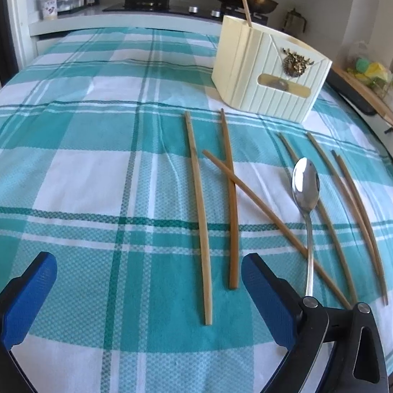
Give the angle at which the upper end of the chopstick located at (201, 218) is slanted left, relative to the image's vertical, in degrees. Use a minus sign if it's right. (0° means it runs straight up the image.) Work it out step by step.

Ends: upper (186, 111); lower (208, 325)
Result: 6

